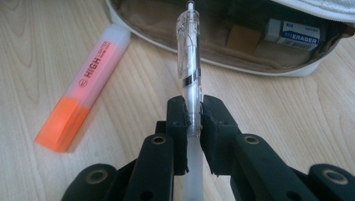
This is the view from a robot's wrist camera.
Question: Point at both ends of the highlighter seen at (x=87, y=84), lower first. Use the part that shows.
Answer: (x=49, y=148) and (x=122, y=27)

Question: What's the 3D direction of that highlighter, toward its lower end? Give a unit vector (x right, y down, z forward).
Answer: x=-0.40, y=0.88, z=-0.24

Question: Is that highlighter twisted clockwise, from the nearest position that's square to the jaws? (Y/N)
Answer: Y

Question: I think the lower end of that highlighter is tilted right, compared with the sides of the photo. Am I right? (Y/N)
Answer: N

